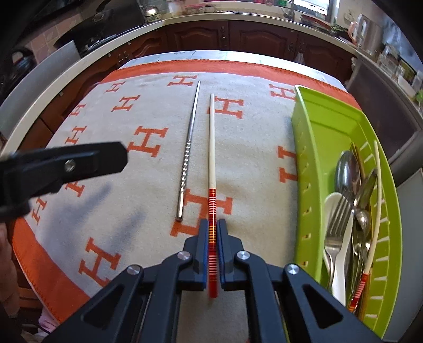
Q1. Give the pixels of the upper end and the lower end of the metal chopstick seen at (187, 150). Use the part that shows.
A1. (199, 80) and (178, 221)

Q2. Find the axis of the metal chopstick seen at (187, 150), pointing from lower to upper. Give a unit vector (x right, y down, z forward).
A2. x=0.03, y=-0.86, z=0.51

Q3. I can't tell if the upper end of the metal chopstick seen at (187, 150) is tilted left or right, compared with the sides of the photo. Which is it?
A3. right

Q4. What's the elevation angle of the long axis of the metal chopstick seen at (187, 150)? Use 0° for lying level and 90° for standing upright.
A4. 0 deg

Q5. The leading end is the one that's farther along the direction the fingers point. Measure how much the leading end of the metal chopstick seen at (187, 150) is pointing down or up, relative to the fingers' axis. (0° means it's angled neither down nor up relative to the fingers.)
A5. up by 48 deg

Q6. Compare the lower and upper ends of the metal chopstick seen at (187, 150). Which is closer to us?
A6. lower

